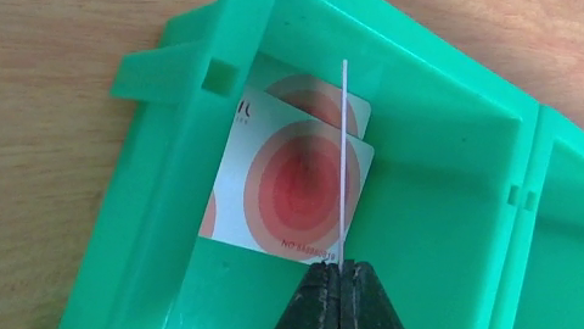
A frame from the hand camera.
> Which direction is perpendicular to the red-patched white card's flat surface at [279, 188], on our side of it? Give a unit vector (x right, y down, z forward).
[0.53, 0.14, -0.84]
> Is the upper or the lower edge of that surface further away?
Lower.
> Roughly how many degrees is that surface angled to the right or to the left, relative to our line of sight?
31° right.
